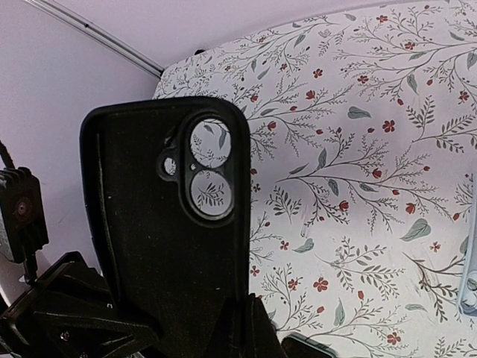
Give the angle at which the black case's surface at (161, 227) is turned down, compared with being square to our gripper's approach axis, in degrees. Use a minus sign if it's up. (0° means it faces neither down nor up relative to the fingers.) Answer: -12
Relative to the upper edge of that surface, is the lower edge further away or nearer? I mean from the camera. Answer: Further away
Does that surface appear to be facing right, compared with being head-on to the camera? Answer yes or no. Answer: No
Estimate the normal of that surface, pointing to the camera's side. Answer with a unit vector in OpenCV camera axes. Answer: (-0.29, 0.23, -0.93)
